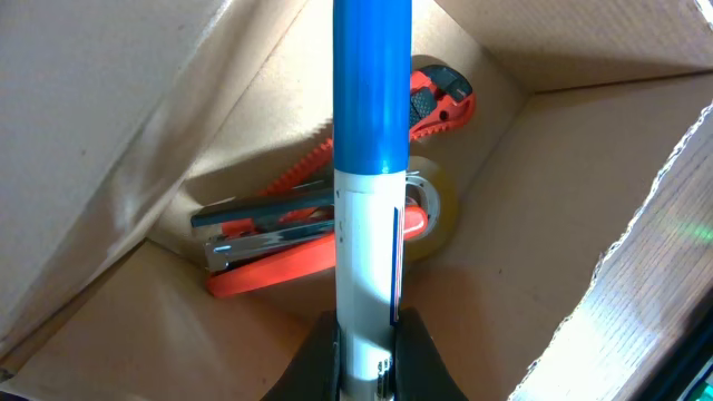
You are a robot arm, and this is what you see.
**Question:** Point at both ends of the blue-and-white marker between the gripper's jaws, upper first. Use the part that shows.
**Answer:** (x=370, y=0) and (x=368, y=399)

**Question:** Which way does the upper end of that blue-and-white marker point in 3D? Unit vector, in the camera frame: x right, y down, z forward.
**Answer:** [0.00, -0.97, -0.23]

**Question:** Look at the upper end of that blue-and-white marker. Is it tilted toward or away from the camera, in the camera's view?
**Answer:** Toward

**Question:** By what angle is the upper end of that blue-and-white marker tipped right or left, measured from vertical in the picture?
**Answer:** 0°

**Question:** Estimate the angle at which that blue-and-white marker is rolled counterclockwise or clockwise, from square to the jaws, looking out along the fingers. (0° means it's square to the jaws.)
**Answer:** Counterclockwise by 1°

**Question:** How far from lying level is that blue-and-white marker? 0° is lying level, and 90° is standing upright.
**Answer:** 2°

